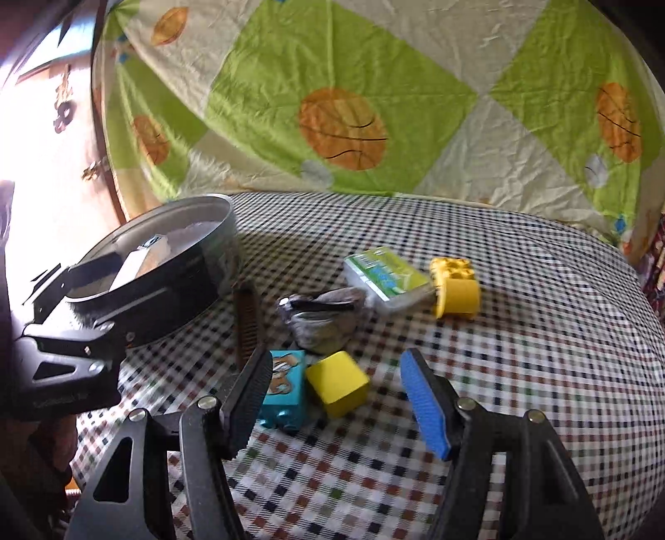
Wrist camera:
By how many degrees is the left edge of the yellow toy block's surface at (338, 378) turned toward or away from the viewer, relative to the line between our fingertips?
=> away by 4°
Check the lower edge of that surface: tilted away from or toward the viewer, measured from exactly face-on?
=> toward
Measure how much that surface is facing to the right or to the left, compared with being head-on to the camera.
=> left by 4°
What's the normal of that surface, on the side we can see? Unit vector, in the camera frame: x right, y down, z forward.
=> (-0.08, -0.82, -0.56)
